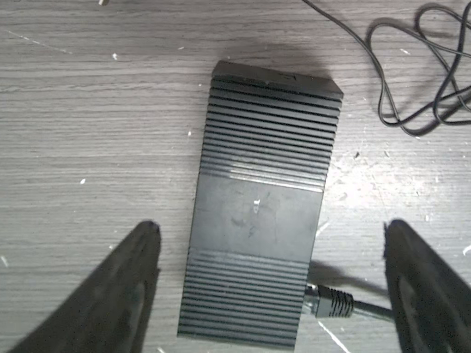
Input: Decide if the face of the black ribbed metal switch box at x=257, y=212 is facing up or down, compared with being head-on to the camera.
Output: Down.
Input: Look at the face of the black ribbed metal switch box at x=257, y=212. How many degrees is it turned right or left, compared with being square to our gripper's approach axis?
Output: 2° right.
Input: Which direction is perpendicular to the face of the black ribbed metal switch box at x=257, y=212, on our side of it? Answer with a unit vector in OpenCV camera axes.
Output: [-0.06, 0.45, -0.89]
